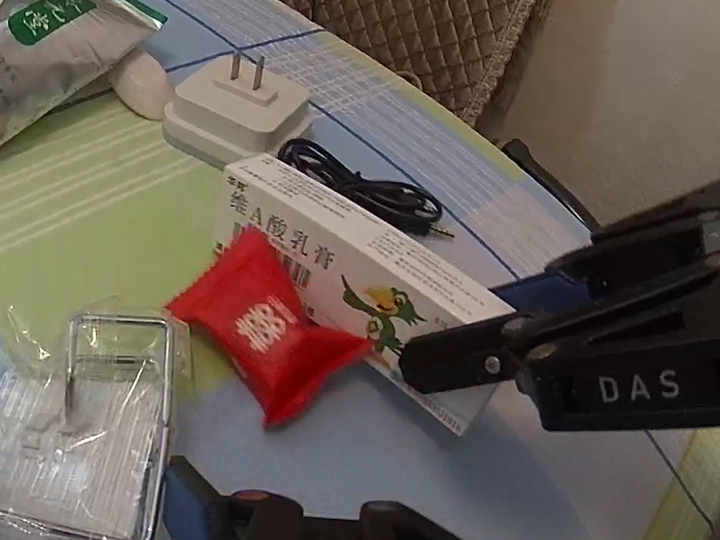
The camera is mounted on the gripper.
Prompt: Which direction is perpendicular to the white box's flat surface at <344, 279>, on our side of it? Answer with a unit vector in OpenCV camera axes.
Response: [-0.50, 0.31, -0.81]

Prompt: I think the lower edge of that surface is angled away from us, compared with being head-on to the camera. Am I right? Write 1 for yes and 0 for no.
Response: 1

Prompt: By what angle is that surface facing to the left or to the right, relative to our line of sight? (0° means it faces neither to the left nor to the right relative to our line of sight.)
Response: left by 33 degrees

